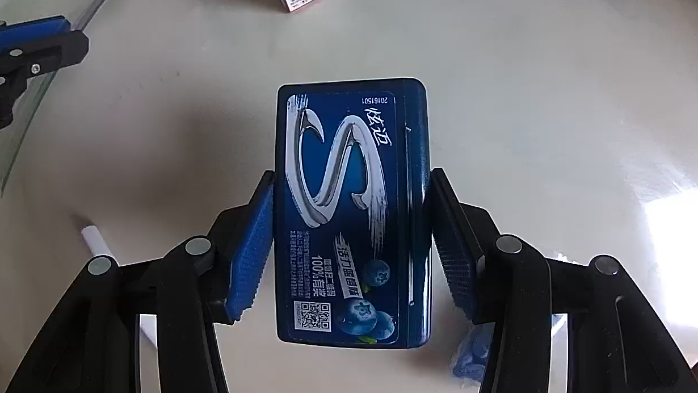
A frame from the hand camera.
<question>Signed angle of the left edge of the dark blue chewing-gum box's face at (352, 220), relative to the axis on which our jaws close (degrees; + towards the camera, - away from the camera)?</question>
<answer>-6</answer>
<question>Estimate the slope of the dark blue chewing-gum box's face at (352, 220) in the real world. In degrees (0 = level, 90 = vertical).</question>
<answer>3 degrees</answer>
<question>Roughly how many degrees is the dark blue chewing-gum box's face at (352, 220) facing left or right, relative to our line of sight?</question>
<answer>6 degrees left</answer>
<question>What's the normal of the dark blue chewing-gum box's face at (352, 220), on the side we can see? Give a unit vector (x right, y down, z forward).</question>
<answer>(-0.12, -0.03, -0.99)</answer>
